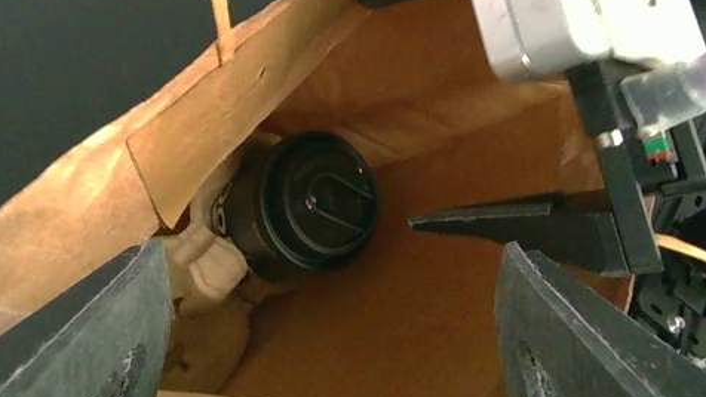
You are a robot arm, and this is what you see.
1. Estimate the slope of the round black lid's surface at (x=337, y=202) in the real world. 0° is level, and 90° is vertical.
15 deg
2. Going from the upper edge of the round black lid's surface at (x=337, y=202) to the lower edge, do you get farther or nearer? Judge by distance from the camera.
nearer
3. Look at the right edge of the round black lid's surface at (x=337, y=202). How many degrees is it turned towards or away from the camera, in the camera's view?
away from the camera by 24 deg
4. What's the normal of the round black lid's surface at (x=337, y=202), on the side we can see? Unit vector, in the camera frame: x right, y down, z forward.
x=0.42, y=-0.23, z=-0.88
